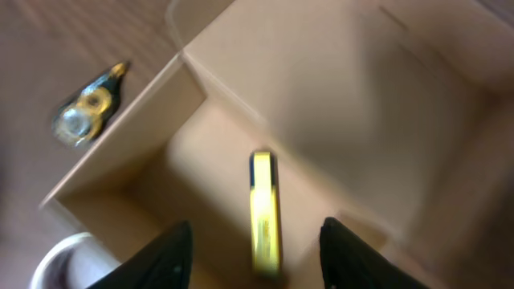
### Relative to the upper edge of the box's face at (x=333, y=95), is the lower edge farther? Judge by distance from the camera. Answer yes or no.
no

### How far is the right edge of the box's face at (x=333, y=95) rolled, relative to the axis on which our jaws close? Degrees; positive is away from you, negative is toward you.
1

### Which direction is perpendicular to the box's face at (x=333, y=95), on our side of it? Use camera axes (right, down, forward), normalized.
x=0.03, y=-0.10, z=-0.99

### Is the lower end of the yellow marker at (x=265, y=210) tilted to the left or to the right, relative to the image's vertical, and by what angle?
to the right by 2 degrees

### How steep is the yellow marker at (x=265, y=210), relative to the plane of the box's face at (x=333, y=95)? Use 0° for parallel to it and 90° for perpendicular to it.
5 degrees

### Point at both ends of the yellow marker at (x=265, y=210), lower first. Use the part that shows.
(x=268, y=276) and (x=262, y=151)

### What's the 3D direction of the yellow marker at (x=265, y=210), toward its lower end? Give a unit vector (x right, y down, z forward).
x=0.04, y=1.00, z=-0.02

